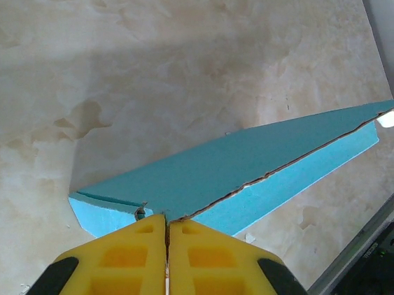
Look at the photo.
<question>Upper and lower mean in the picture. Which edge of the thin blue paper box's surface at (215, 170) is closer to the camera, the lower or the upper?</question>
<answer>Lower</answer>
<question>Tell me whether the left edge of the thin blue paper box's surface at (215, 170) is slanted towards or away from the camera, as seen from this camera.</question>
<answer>Away</answer>
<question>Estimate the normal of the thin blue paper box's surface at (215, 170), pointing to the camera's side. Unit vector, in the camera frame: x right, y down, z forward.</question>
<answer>(-0.24, -0.96, -0.14)</answer>
